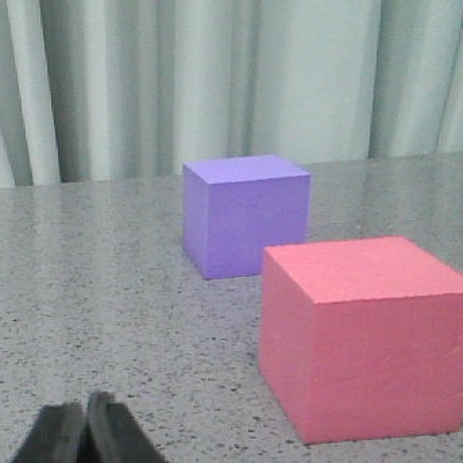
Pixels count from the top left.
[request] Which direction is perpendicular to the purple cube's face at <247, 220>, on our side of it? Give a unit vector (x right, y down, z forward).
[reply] [0.28, 0.32, -0.91]
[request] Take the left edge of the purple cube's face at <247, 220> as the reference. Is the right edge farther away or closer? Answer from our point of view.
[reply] Farther away
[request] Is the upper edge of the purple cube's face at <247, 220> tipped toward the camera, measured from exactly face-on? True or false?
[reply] True
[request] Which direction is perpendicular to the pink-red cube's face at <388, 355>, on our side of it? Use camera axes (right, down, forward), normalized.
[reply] [0.23, 0.30, -0.92]
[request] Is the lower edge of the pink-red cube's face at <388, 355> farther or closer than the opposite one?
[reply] Farther
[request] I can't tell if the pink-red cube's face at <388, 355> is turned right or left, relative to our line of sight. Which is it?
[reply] Right
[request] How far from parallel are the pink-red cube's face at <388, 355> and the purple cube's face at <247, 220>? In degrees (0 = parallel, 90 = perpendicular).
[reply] 3 degrees
